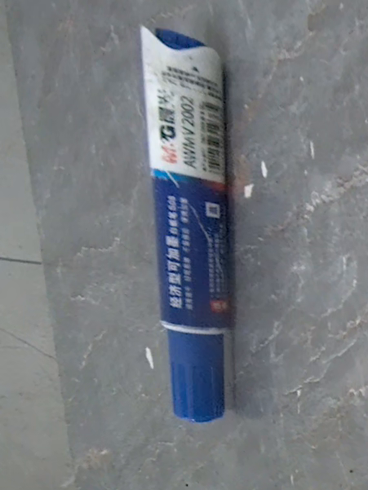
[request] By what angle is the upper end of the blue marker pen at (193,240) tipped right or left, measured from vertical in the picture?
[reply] 4° left
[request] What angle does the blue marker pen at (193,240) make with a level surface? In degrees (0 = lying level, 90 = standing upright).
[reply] 1°
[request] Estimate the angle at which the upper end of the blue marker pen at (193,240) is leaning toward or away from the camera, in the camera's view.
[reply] 3° toward
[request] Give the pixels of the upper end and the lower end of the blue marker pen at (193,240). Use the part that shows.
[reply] (180,34) and (205,421)
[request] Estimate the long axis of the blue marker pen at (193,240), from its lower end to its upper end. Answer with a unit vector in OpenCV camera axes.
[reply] (0.05, -1.00, -0.06)
